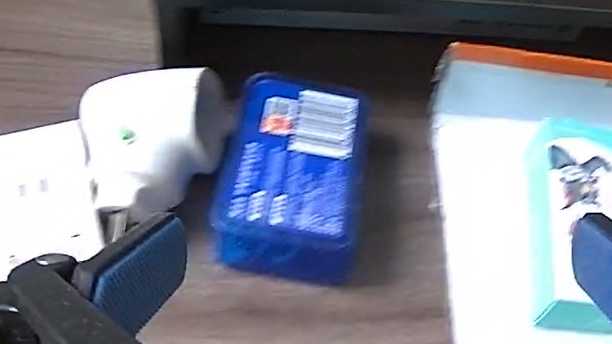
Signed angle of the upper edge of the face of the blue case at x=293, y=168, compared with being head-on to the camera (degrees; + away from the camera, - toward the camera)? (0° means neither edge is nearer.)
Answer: 36
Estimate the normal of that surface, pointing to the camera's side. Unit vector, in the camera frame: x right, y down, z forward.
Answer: (0.10, -0.58, -0.81)
